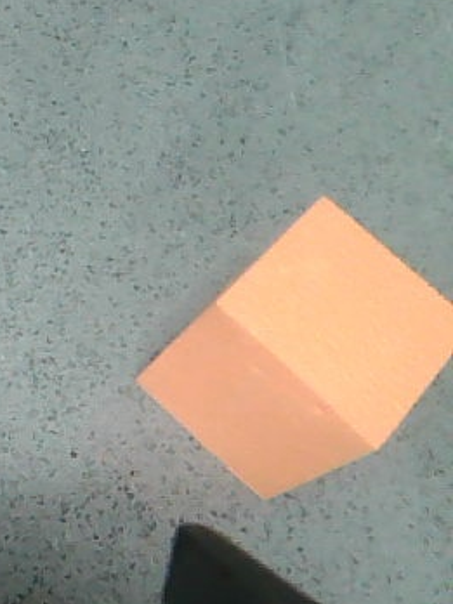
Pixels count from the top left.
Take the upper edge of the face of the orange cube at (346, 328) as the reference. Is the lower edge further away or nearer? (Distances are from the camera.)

Nearer

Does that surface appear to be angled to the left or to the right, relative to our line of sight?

Right

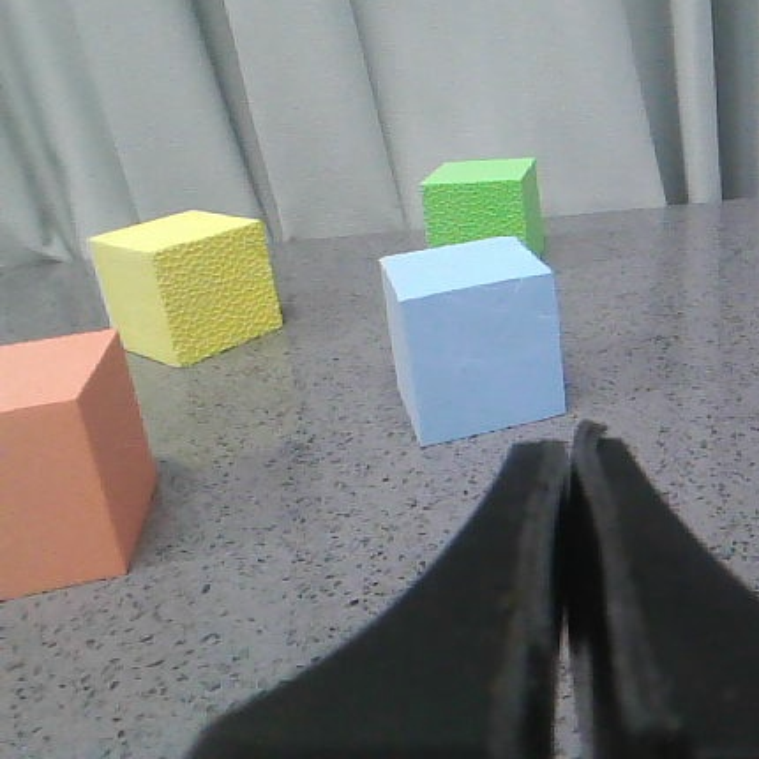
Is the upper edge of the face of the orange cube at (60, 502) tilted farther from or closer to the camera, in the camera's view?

Closer

